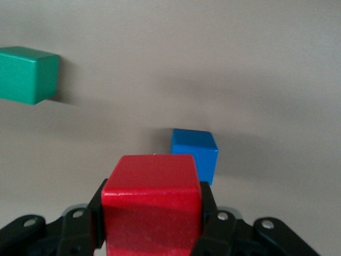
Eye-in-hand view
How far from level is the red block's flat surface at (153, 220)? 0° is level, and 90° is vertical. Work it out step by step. Normal (right, down, forward): x=-0.02, y=0.24, z=-0.97
Up: x=-0.02, y=0.36, z=-0.93
Result: 7 degrees
